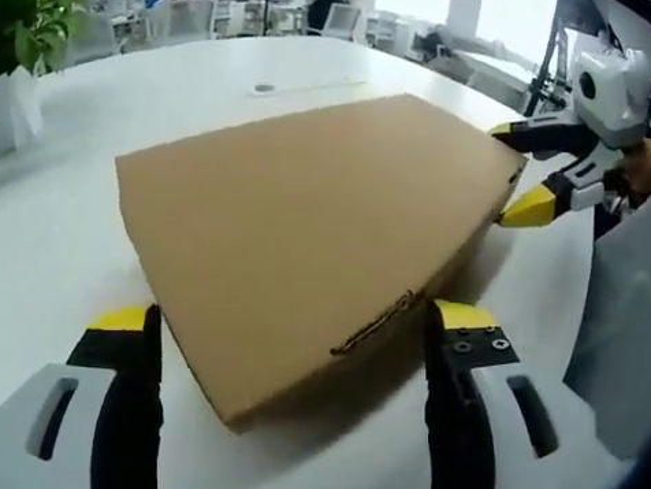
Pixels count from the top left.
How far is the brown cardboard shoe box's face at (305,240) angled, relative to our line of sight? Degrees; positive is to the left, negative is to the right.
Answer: -10
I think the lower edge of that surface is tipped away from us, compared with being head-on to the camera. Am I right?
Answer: no
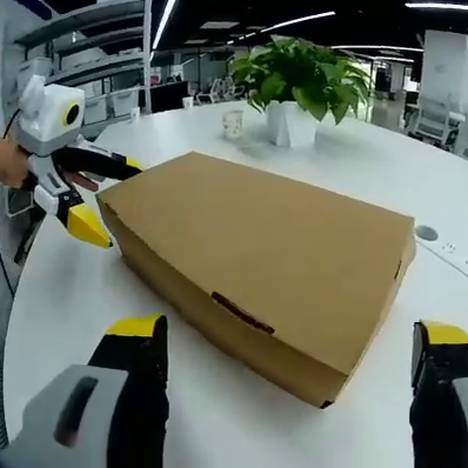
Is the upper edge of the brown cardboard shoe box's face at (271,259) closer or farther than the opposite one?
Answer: farther
